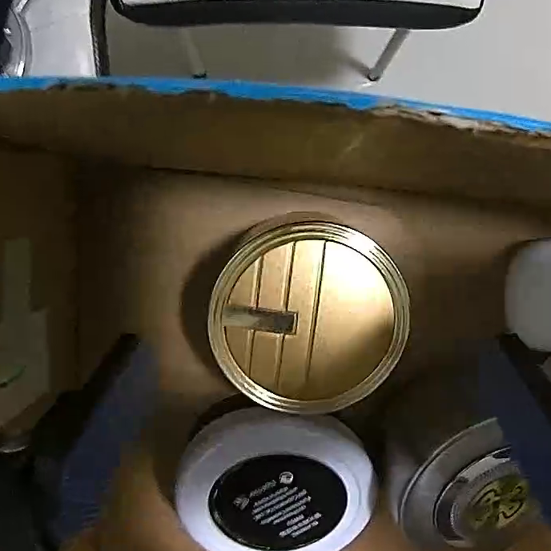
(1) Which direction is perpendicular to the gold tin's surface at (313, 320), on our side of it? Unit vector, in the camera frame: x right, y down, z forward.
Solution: (0.05, 0.23, -0.97)
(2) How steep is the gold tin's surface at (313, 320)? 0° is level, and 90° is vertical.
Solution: 3°
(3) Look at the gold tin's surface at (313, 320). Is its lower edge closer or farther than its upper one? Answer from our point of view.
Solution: farther
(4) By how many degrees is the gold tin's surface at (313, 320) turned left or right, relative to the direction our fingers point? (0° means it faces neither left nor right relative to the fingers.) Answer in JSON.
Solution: {"direction": "right", "degrees": 7}
